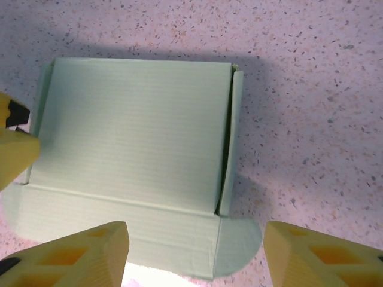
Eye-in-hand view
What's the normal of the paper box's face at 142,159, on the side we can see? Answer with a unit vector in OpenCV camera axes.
x=-0.18, y=-0.15, z=-0.97
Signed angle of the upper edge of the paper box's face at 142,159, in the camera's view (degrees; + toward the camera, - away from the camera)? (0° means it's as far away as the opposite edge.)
-6
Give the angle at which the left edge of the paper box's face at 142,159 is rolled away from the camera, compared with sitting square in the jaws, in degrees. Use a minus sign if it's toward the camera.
10
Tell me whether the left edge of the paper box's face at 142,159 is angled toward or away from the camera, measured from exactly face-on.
Away.
